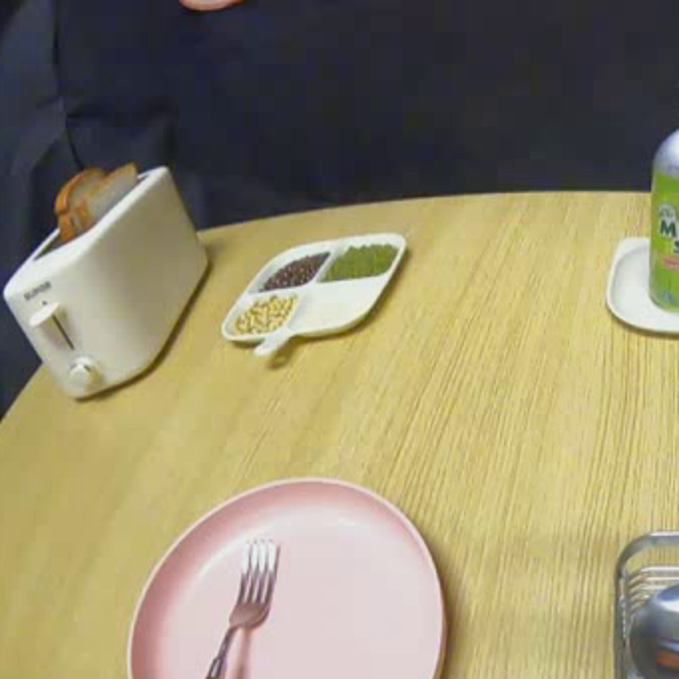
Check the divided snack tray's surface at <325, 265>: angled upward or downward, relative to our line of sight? up
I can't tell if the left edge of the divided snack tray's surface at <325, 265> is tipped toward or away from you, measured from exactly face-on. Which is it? away
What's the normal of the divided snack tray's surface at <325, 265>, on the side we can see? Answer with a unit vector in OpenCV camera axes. [-0.34, -0.73, -0.60]
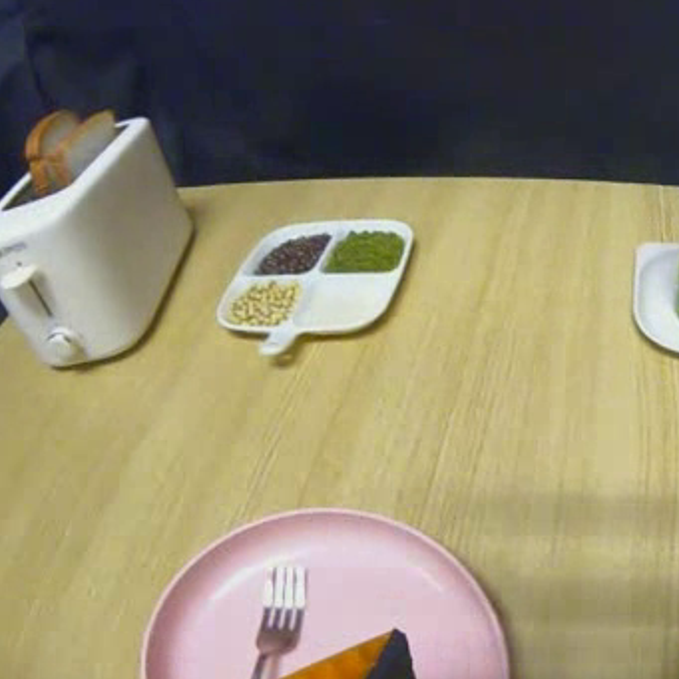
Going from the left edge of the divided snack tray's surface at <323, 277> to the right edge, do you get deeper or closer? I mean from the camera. closer
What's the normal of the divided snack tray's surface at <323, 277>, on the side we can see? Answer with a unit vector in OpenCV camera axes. [-0.26, -0.68, -0.68]
